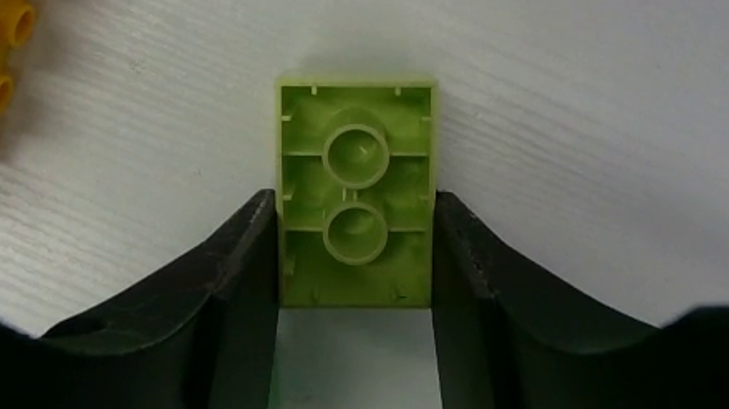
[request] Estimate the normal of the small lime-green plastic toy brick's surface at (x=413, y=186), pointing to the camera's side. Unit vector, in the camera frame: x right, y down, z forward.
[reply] [0.00, 0.17, -0.99]
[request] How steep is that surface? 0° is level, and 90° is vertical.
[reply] 7 degrees
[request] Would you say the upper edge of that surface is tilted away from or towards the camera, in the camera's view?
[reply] towards the camera
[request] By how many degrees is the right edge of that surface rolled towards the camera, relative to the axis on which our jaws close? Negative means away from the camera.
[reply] 0
